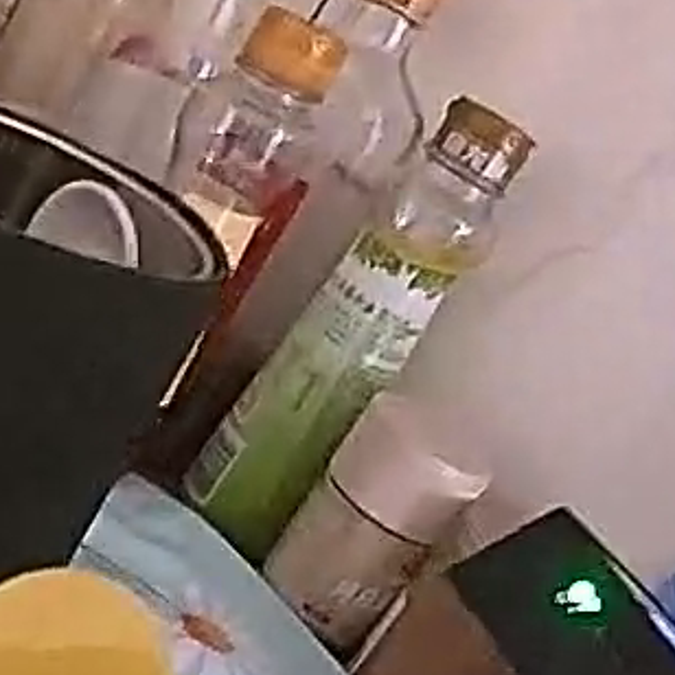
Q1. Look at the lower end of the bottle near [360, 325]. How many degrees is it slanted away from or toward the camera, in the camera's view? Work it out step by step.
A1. Ends: lower [212, 532]; upper [509, 121]
Axis, upper to lower (right, down, forward): (-0.57, 0.81, 0.16)
Result: 9° away.

